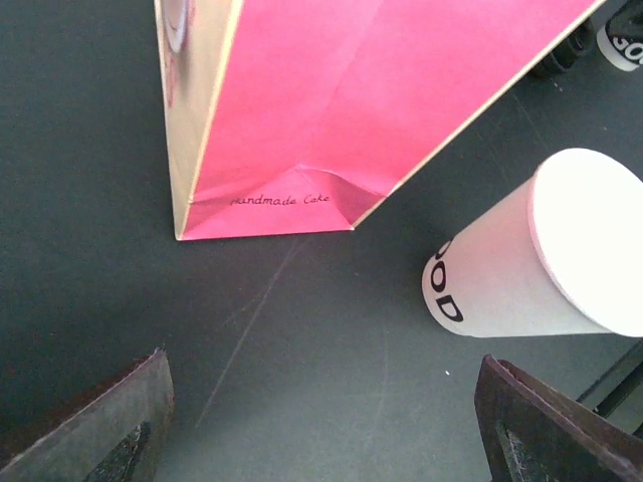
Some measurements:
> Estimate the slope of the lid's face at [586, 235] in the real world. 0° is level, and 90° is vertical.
2°
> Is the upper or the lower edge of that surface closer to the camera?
lower
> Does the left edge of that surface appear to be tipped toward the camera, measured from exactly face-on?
yes
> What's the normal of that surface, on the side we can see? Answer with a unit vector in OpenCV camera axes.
(0.29, -0.33, -0.90)
